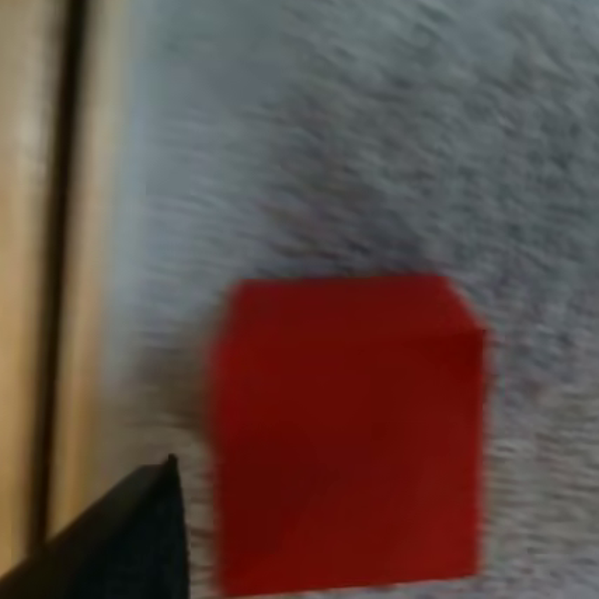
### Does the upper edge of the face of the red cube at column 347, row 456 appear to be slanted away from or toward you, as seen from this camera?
Toward.

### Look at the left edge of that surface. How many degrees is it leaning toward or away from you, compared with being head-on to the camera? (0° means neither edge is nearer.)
4° toward.

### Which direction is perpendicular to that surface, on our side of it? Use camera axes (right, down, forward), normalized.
x=0.00, y=0.22, z=-0.98

